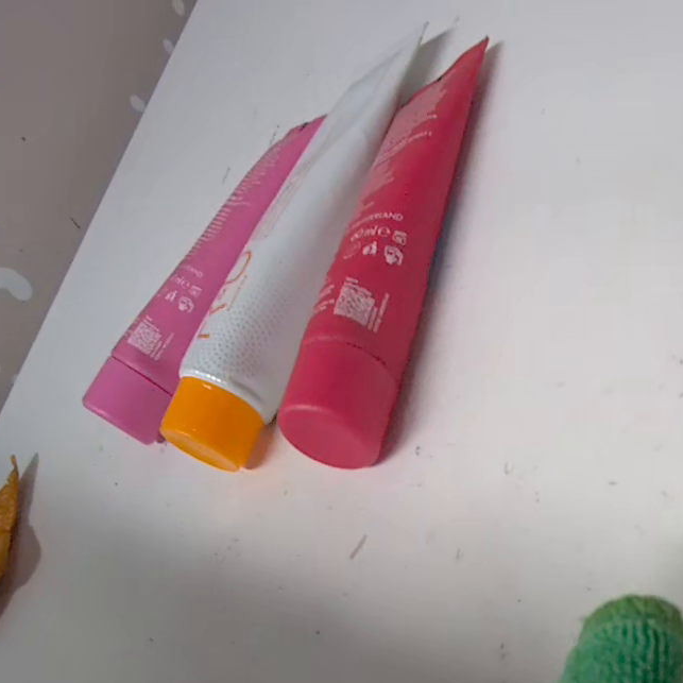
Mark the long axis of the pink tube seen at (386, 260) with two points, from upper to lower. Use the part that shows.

(469, 27) and (315, 459)

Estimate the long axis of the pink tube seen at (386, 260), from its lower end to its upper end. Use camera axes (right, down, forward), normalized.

[0.36, -0.81, 0.46]

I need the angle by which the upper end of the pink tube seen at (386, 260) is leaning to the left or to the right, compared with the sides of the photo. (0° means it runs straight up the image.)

20° right

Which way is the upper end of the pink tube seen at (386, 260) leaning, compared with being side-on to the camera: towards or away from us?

Away

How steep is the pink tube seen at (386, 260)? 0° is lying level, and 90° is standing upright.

7°

